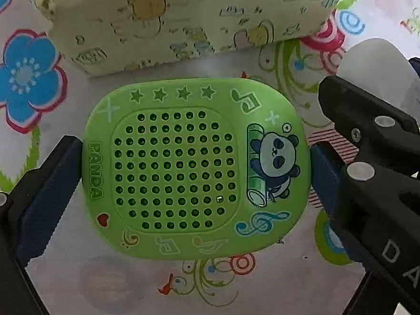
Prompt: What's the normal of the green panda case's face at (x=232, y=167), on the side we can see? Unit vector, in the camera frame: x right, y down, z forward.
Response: (0.04, -0.03, -1.00)

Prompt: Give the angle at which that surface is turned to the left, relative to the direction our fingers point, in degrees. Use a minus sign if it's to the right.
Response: 2

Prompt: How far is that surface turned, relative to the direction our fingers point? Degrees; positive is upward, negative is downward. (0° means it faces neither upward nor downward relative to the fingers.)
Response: 36

